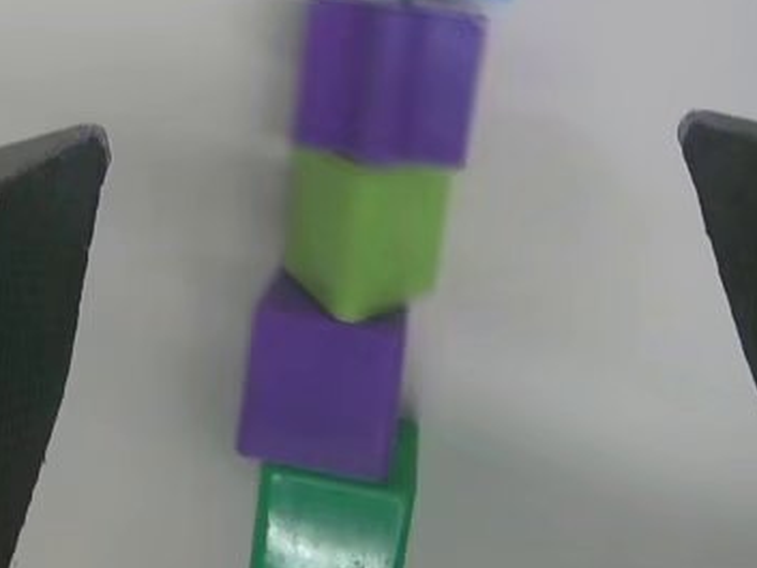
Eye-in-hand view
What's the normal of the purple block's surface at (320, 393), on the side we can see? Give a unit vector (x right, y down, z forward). [-0.03, 0.29, -0.96]
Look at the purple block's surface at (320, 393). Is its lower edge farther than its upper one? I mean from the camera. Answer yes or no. yes
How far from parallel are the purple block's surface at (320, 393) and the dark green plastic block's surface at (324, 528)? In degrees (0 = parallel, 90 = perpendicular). 2 degrees
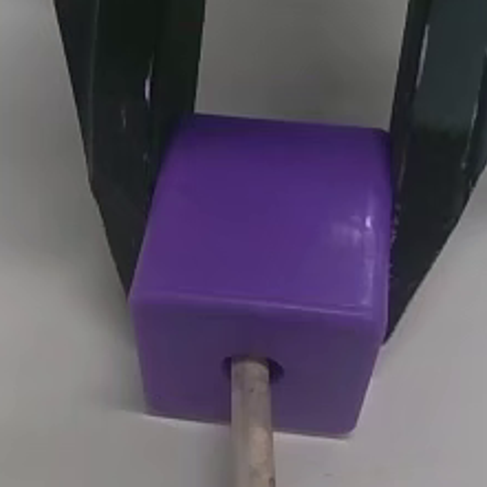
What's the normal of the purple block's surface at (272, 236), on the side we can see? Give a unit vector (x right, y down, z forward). [0.00, -0.60, -0.80]
